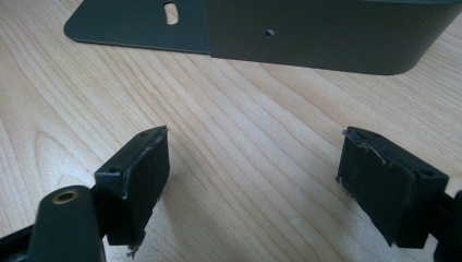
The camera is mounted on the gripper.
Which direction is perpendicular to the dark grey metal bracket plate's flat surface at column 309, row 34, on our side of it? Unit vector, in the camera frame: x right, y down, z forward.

[-0.15, 0.86, -0.49]

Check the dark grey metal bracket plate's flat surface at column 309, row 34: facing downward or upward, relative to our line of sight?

down

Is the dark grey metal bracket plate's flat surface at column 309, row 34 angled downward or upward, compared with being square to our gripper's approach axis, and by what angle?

down by 42°

